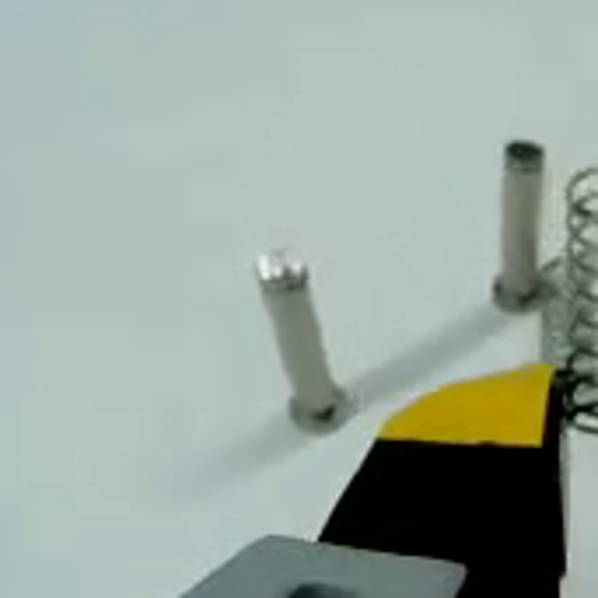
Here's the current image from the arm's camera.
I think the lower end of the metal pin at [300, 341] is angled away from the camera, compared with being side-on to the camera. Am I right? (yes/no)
yes
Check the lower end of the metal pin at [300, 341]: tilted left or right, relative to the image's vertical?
right
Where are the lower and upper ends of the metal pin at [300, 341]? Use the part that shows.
[325, 429] and [277, 251]
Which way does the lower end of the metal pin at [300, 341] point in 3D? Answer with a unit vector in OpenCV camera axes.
x=0.14, y=0.69, z=0.71
